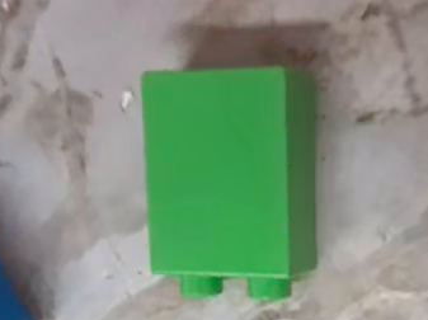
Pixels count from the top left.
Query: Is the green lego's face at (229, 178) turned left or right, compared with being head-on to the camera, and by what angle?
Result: 26° left.
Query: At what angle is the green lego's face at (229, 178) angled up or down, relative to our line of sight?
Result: 1° down.
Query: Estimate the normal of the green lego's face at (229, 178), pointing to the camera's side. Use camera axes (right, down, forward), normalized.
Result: [-0.46, 0.00, -0.89]
